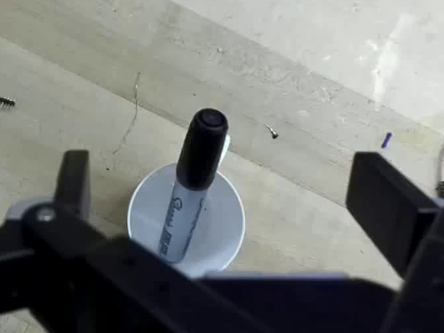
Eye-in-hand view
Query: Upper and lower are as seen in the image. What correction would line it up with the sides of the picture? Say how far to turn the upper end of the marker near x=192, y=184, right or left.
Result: Turn it 16 degrees left
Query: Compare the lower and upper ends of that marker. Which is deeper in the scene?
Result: The lower end
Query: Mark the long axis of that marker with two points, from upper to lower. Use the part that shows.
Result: x=214, y=109 and x=169, y=262
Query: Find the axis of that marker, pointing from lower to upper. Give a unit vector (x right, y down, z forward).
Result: [0.23, -0.68, -0.70]
